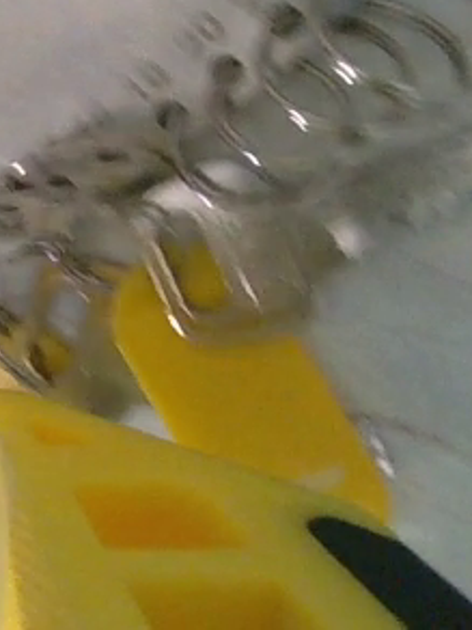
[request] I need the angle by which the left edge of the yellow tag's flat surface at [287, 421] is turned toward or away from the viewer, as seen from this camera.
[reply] toward by 18 degrees
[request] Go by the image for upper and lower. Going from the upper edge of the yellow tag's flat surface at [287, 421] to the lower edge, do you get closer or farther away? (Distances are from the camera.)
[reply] closer
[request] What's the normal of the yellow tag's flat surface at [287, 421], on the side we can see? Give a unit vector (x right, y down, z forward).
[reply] (0.24, -0.39, -0.89)
